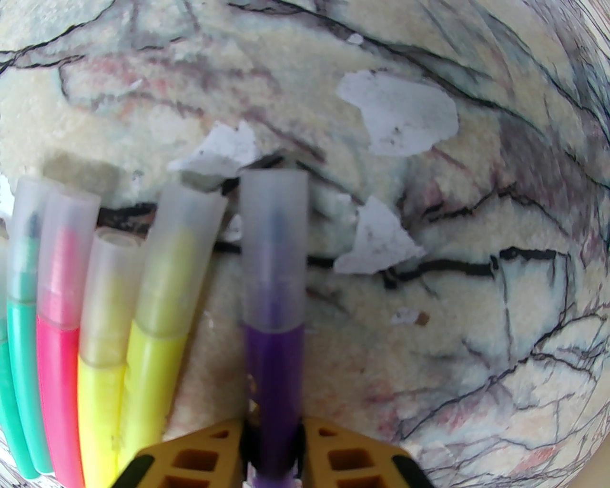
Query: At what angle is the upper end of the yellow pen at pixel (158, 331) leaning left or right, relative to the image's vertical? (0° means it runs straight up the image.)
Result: right by 12 degrees
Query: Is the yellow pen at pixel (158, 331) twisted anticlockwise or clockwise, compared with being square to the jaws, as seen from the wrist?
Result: clockwise
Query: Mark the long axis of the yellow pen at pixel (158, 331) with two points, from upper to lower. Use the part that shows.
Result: (197, 186) and (137, 473)
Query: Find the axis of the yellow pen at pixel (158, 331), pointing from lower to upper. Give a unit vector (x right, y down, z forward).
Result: x=0.31, y=-0.95, z=-0.05
